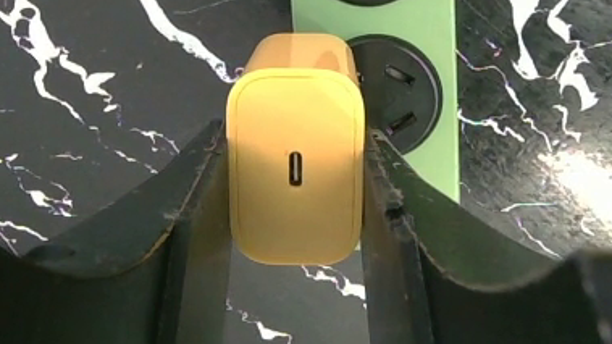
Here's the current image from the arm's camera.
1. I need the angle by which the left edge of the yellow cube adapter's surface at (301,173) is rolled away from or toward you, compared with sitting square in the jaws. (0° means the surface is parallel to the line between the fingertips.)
3 deg away from me
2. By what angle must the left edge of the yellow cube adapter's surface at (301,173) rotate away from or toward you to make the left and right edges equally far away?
turn it 4 deg toward me
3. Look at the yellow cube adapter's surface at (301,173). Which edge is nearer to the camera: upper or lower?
the upper edge
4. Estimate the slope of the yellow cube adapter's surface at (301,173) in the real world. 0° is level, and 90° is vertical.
10 deg
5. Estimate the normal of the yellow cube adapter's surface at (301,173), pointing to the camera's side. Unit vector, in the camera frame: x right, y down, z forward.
(-0.05, 0.44, -0.89)
